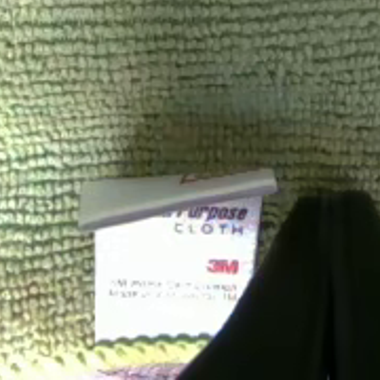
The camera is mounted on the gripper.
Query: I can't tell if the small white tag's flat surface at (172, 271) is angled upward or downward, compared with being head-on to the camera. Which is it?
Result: Downward
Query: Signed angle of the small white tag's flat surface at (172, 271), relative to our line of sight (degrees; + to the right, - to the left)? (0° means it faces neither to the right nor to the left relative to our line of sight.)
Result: -5
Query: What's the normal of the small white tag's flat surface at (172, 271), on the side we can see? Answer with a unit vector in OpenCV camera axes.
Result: (-0.06, 0.52, -0.85)
